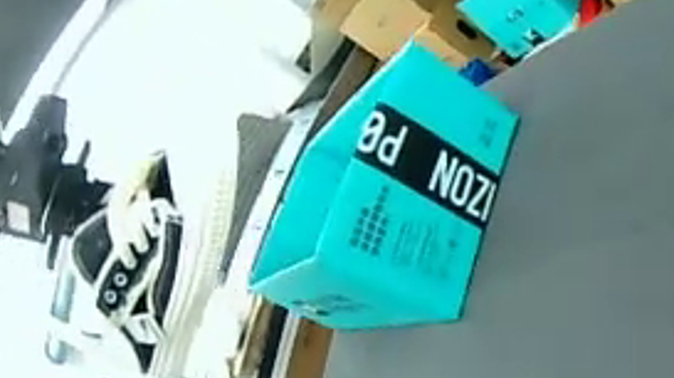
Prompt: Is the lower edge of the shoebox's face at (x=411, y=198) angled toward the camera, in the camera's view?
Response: Yes.

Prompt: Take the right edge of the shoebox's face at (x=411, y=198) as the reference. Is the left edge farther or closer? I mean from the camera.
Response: Closer.

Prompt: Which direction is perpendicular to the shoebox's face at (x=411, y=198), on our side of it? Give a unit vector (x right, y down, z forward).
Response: x=0.33, y=-0.22, z=-0.92

